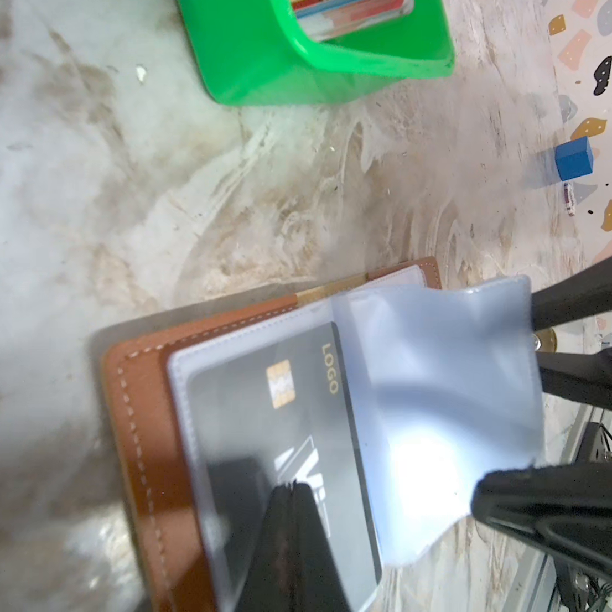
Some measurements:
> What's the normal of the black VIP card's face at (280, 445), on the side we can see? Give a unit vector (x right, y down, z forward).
x=0.68, y=-0.07, z=-0.73
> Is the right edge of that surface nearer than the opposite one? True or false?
False
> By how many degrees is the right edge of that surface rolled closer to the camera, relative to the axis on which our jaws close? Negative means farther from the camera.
-41
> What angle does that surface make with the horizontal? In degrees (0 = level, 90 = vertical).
2 deg
